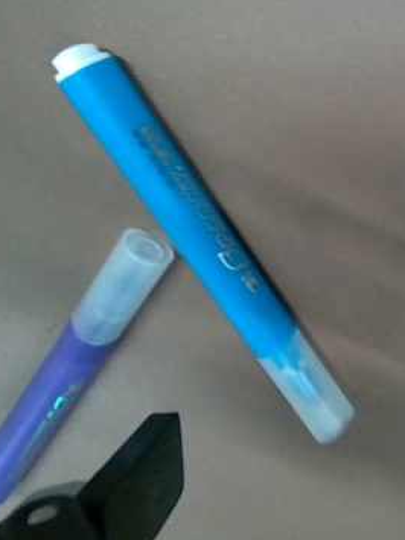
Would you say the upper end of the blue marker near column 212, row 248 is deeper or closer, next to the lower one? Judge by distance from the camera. Closer.
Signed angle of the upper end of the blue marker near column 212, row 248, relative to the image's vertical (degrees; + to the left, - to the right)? 35
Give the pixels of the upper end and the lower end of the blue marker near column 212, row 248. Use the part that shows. column 71, row 46 and column 342, row 432
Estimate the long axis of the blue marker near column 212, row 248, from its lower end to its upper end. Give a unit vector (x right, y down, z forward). x=-0.56, y=-0.80, z=-0.22
